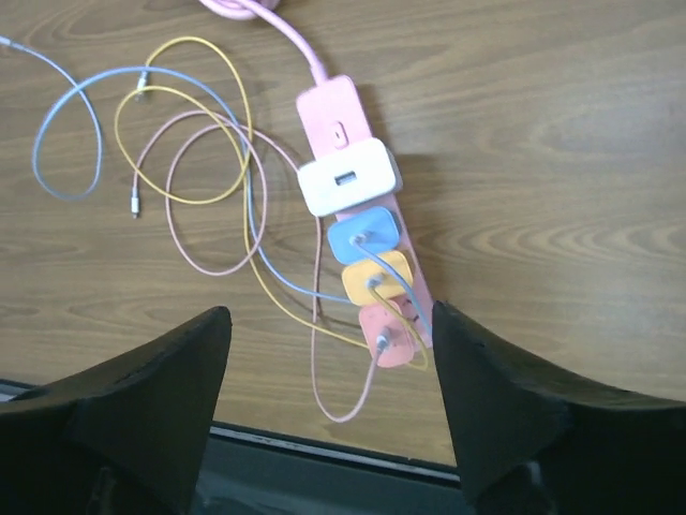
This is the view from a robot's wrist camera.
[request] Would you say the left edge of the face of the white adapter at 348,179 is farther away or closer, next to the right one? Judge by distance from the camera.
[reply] farther away
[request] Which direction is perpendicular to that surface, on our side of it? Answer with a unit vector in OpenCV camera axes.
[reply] (-0.26, 0.17, -0.95)
